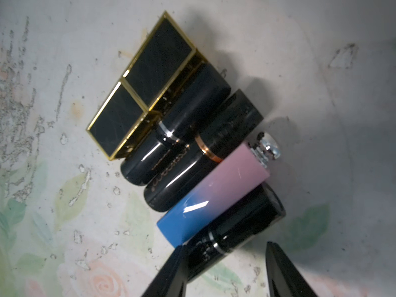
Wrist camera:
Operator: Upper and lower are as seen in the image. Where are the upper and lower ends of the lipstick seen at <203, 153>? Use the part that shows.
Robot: <251, 103> and <151, 207>
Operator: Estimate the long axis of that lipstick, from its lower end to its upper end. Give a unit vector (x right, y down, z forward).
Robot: x=0.67, y=-0.67, z=-0.33
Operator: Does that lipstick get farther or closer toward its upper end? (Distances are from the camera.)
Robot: closer
